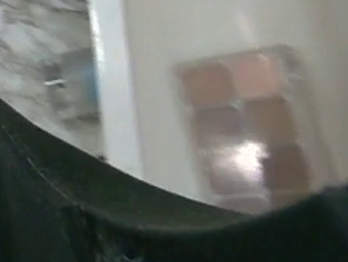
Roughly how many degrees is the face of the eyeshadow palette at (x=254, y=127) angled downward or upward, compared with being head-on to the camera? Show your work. Normal (right, down, forward): [0.02, -0.07, -1.00]
Result: Upward by 5°
